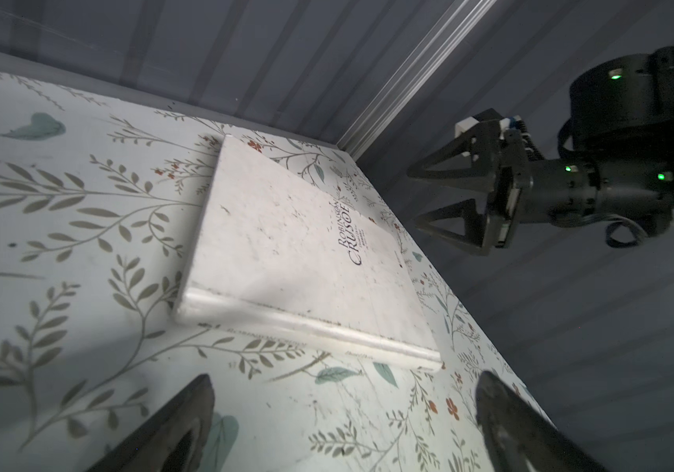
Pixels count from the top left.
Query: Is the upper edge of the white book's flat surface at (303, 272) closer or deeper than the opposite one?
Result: Deeper
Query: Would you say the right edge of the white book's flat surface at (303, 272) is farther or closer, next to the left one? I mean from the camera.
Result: Farther
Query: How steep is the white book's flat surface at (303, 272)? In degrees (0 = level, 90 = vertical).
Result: 0°
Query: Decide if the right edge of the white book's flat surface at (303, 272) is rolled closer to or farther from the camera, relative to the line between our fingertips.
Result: Farther
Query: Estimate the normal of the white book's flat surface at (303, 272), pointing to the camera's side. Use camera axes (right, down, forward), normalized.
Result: x=0.64, y=-0.60, z=-0.48
